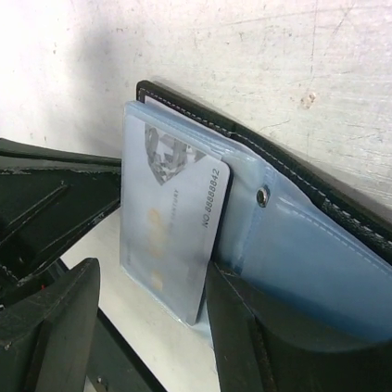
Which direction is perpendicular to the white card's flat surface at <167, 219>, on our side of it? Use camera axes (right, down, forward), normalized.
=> (-0.69, 0.29, -0.66)
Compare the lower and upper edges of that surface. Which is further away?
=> The lower edge
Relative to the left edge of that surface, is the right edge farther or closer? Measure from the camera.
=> Closer
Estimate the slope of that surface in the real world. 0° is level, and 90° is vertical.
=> 9°
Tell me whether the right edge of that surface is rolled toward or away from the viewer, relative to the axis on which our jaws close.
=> Toward the viewer
